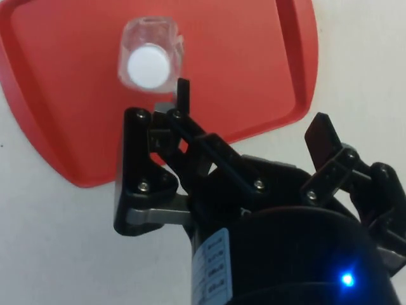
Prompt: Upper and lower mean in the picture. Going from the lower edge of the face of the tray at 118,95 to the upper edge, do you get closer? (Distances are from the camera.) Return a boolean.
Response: true

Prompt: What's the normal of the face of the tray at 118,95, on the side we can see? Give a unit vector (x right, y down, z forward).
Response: (0.09, 0.35, -0.93)

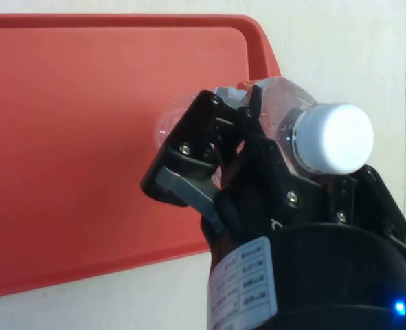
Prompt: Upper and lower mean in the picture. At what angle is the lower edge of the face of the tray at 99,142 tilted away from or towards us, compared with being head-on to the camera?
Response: away from us by 4°

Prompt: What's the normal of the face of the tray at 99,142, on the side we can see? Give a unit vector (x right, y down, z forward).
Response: (0.34, 0.11, -0.93)

